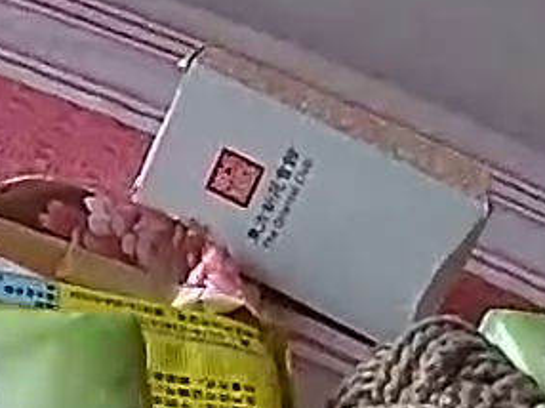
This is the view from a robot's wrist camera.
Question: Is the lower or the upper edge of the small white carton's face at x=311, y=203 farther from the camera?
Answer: Lower.

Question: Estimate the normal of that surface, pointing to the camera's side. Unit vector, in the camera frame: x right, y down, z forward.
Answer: x=-0.12, y=0.22, z=-0.97

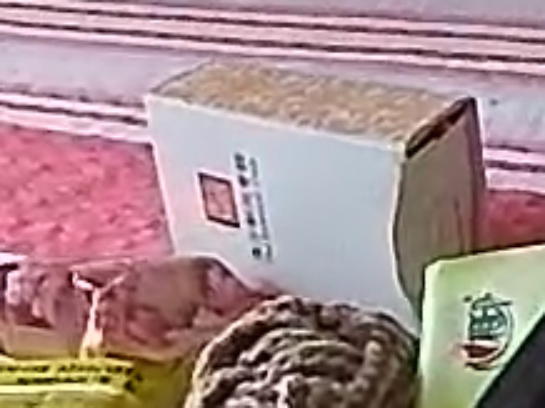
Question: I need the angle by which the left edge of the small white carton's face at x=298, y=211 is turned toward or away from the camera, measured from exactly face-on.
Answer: Away by 47 deg.

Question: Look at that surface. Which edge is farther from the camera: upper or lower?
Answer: Lower.

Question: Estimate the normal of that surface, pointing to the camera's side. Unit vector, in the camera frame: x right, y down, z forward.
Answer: x=-0.70, y=0.34, z=-0.63

